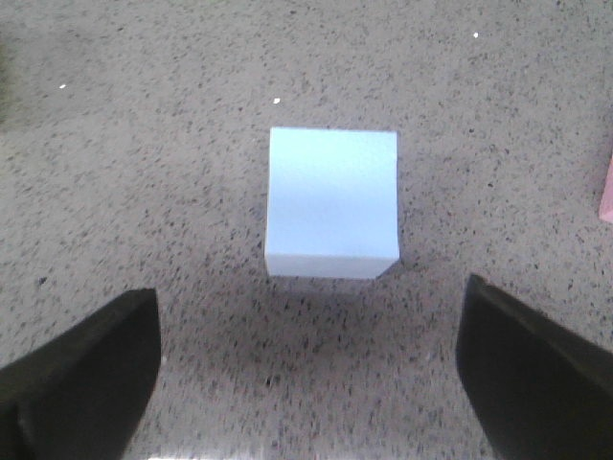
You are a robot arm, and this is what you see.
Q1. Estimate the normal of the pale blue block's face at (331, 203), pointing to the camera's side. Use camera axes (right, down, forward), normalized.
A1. x=0.03, y=-0.27, z=-0.96

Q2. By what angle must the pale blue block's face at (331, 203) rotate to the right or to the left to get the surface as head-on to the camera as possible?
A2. turn it 5° left

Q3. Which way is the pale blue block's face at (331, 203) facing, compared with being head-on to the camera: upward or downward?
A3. up

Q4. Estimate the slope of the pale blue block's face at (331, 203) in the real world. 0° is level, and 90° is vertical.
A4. 0°

